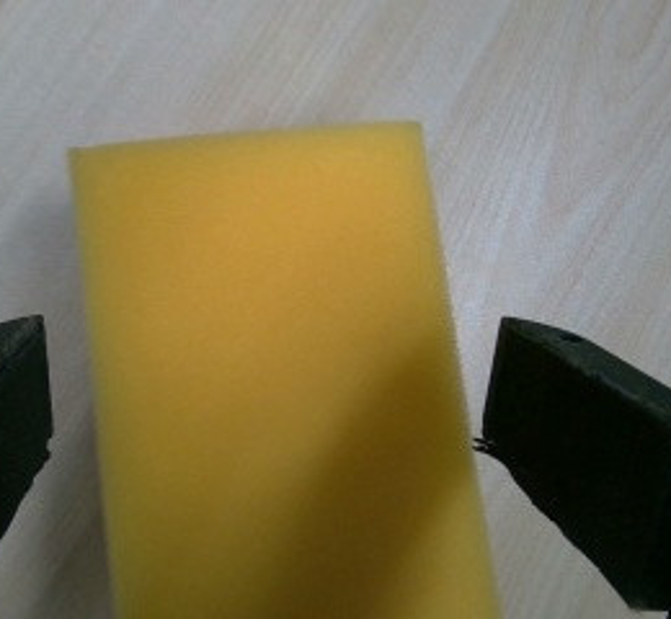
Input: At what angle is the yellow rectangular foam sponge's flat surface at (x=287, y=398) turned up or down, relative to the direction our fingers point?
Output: 26° up
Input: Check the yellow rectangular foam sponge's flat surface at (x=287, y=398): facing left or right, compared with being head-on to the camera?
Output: Right
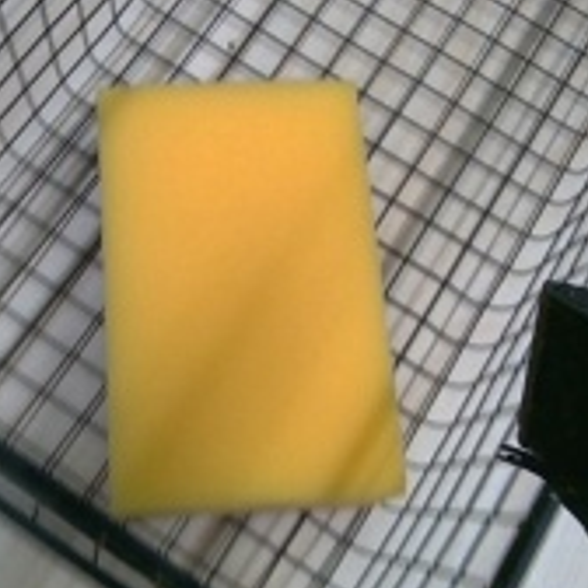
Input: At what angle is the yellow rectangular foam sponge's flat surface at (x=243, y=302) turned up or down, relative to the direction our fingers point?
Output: 34° up
